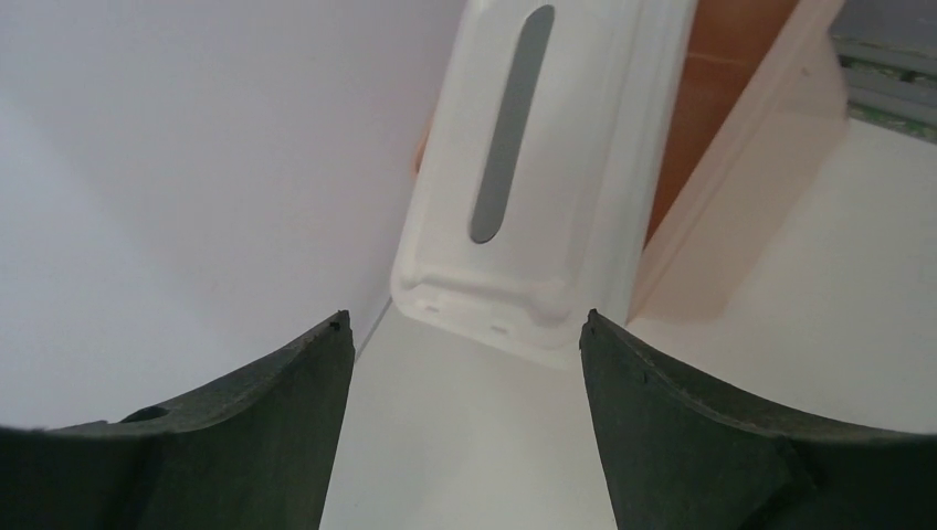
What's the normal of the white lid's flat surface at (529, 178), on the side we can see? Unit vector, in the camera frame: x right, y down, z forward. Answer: [-0.75, -0.24, -0.61]
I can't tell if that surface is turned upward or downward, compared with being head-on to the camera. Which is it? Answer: up
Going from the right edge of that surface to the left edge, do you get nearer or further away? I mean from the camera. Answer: further away
